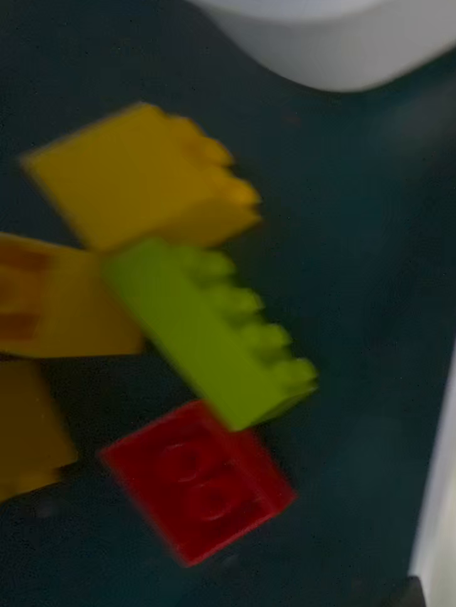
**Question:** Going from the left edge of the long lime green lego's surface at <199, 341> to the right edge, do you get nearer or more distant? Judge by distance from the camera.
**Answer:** Nearer.

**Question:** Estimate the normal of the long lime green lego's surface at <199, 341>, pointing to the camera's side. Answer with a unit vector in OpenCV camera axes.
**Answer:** (-0.41, -0.06, -0.91)

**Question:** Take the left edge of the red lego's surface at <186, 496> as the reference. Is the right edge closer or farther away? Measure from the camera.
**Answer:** Closer.

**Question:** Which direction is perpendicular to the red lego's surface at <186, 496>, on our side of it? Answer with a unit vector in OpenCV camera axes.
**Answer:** (-0.42, -0.05, -0.91)

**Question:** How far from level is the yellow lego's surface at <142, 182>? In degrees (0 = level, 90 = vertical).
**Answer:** 3 deg.

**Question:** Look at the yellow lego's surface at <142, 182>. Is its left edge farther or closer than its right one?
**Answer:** Farther.

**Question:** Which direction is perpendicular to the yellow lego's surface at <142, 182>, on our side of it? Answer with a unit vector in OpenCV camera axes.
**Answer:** (-0.40, -0.06, -0.91)

